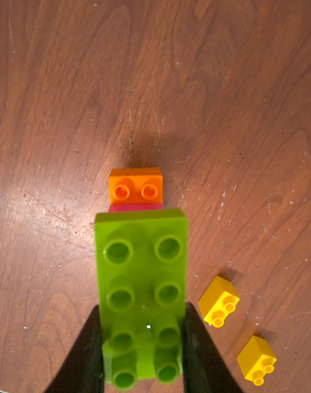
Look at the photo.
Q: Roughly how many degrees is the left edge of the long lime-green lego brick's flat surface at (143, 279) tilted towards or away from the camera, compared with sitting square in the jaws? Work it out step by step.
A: Normal (right, down, forward): (0.11, 0.22, -0.97)
Line between the fingertips: (1.00, 0.01, 0.04)
Result: towards by 5°
